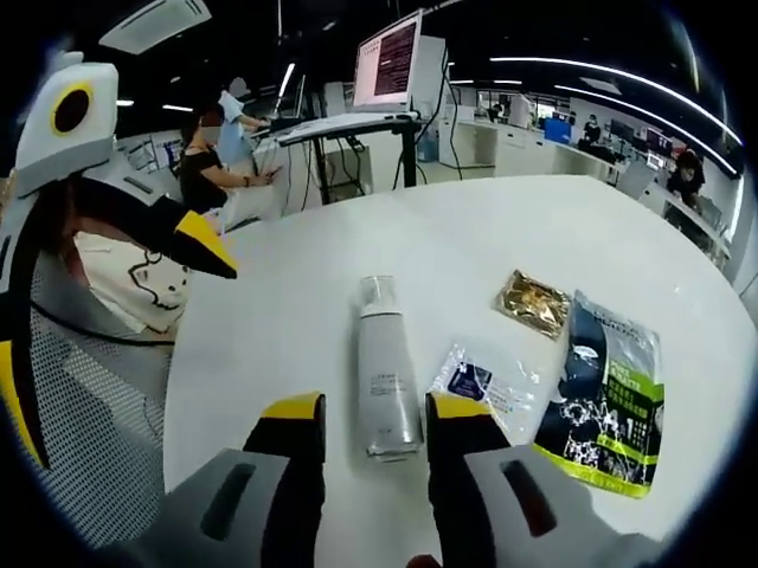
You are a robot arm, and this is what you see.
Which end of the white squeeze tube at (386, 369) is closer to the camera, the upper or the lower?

Lower

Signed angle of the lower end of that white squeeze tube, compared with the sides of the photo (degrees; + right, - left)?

6

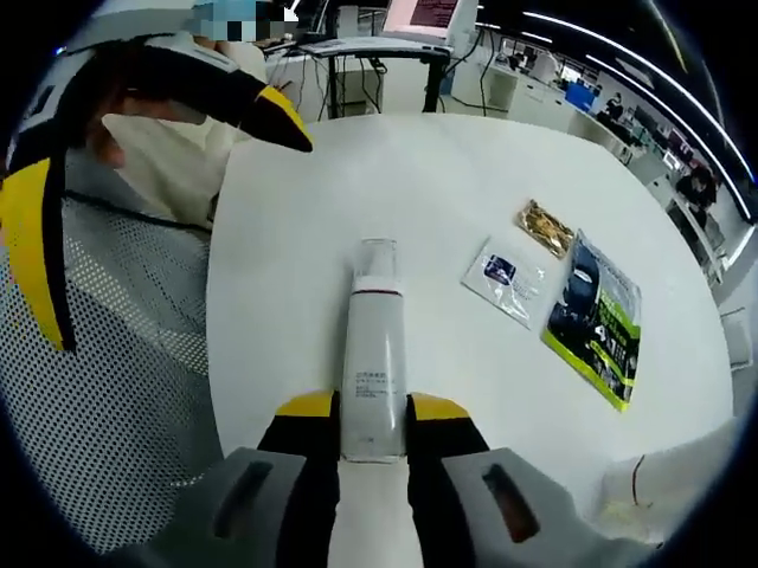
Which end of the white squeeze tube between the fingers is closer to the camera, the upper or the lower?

Lower

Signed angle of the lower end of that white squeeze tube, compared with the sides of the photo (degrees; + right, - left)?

-3

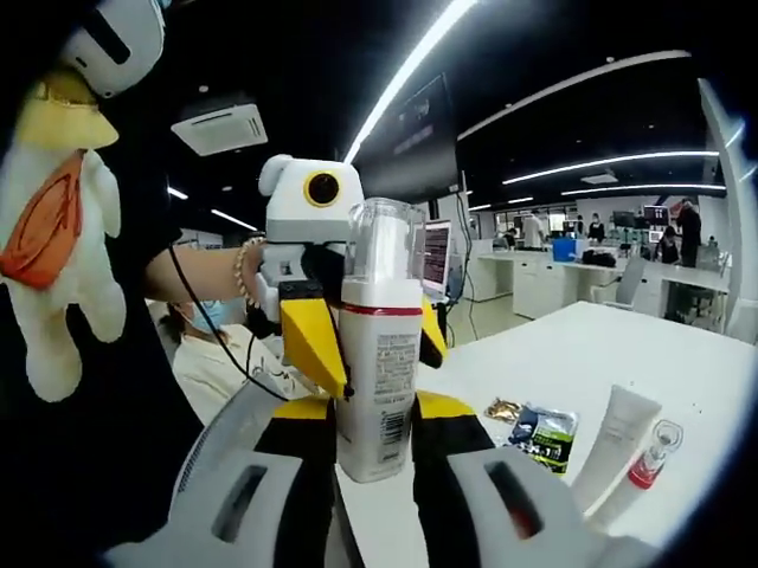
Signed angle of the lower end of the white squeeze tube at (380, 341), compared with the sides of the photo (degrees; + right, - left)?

-3

